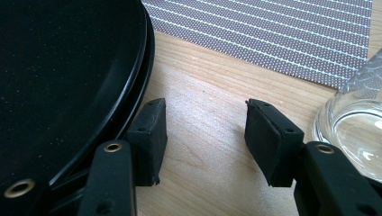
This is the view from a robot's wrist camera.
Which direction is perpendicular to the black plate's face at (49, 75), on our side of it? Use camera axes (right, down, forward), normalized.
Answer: [-0.05, -0.48, -0.87]
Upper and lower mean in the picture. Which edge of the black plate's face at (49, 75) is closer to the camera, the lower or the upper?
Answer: Lower.
